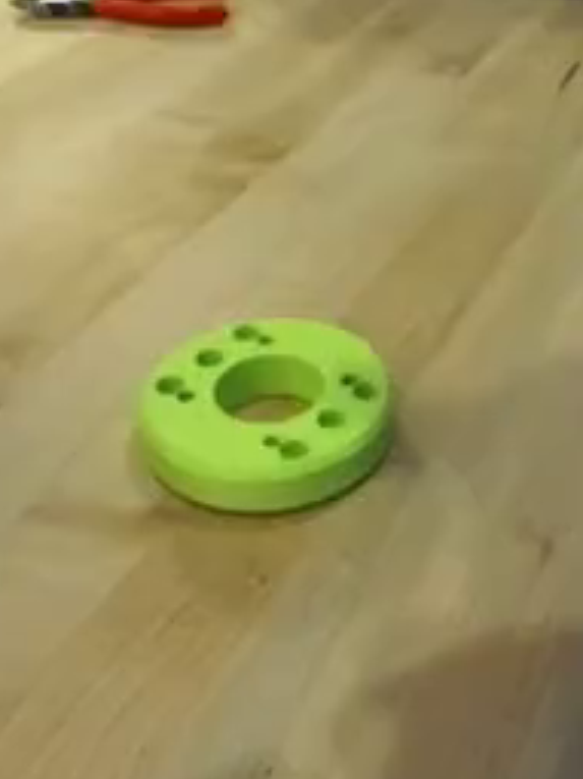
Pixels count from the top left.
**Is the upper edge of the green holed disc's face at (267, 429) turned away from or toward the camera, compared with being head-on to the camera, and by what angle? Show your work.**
Normal (right, down, forward): (-0.07, -0.76, -0.65)
Result: Away by 47 deg

